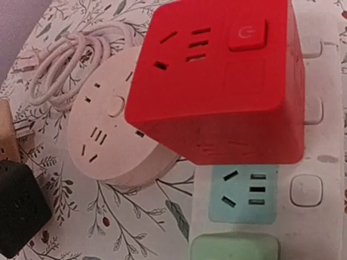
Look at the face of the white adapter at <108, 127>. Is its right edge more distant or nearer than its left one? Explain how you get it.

Normal (right, down, forward): x=-0.46, y=-0.35, z=-0.81
Result: Nearer

